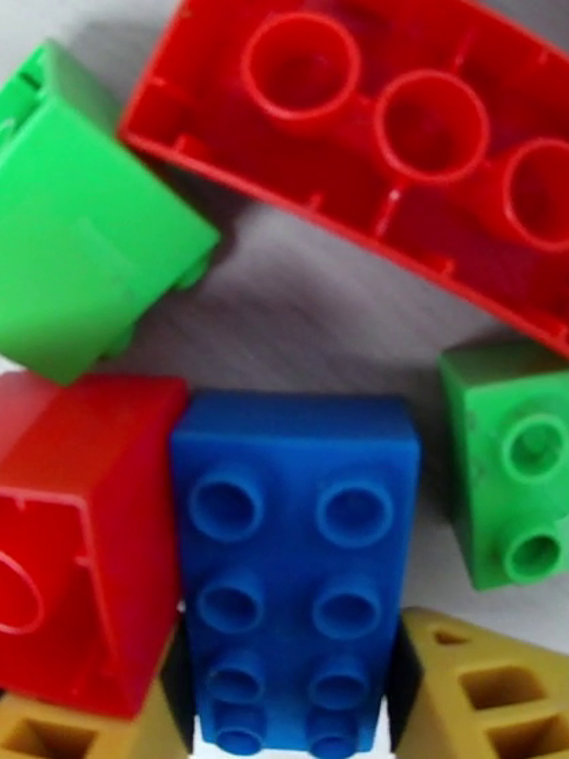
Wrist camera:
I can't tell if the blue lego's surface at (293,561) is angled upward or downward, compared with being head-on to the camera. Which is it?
down
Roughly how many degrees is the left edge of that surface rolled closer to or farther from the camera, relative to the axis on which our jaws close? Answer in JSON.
{"direction": "farther", "degrees": 4}
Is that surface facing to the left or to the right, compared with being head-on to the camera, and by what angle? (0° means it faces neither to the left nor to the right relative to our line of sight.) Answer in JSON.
{"direction": "left", "degrees": 6}
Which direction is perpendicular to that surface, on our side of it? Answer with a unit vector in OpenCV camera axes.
(-0.10, 0.27, -0.96)
